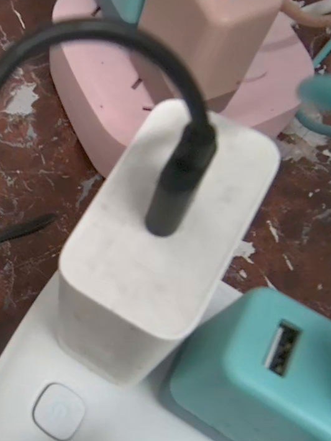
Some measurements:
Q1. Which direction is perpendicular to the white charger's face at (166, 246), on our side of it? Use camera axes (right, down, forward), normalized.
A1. (0.23, -0.47, -0.85)

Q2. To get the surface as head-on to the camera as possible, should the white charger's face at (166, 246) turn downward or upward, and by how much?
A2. turn it downward by 26°

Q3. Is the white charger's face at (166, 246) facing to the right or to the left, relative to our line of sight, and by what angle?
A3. to the right by 15°

